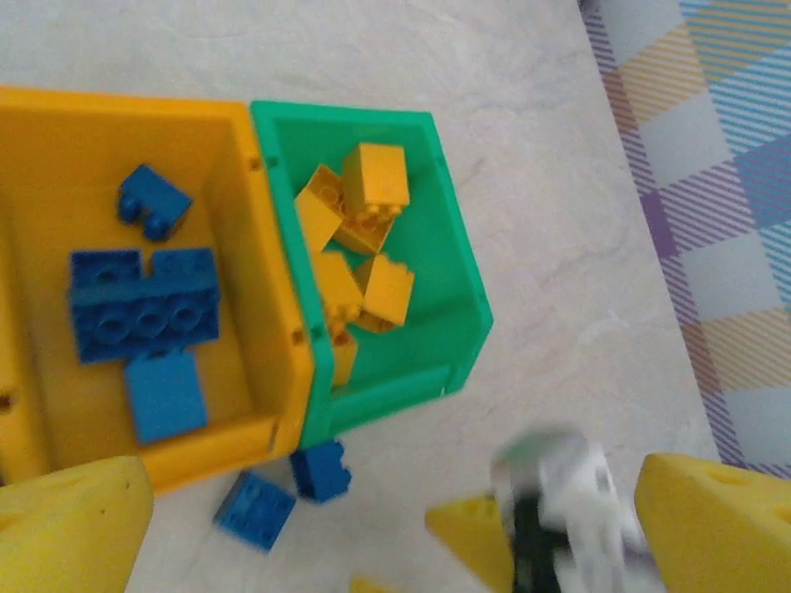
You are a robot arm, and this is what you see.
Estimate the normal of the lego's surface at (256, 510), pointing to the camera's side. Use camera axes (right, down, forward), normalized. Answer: x=0.52, y=-0.25, z=-0.82
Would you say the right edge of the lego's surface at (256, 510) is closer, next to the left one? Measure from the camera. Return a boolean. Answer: False
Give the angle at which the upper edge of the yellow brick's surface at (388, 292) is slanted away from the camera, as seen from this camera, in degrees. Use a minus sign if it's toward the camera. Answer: 17
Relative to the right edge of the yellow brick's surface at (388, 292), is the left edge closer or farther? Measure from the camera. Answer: Closer.
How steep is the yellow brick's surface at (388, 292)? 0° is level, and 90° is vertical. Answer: 2 degrees.
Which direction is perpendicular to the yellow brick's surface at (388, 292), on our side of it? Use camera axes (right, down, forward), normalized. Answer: x=0.54, y=-0.24, z=-0.81
